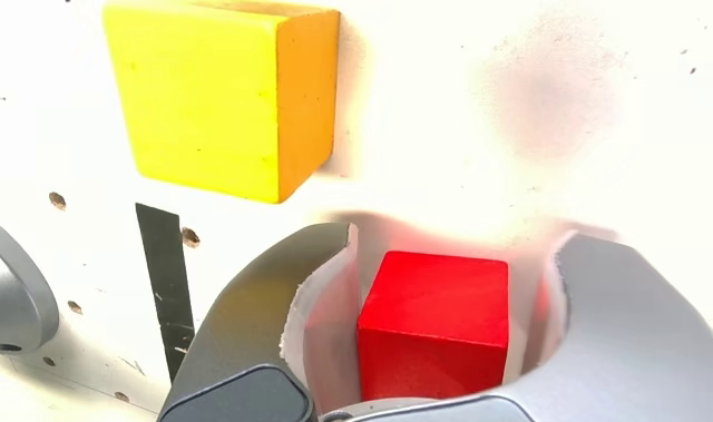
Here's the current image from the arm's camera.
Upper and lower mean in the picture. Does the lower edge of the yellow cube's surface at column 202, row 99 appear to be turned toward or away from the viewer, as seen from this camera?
away from the viewer
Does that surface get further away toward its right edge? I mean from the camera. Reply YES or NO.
NO
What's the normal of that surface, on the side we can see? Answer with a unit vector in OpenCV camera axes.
[-0.27, 0.43, -0.87]
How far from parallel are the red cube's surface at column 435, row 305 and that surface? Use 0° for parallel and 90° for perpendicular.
88°
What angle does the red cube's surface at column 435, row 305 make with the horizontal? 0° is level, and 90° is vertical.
89°
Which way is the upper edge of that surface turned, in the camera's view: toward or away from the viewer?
away from the viewer
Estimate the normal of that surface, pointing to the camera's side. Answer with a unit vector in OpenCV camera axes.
[-0.05, -0.89, -0.46]
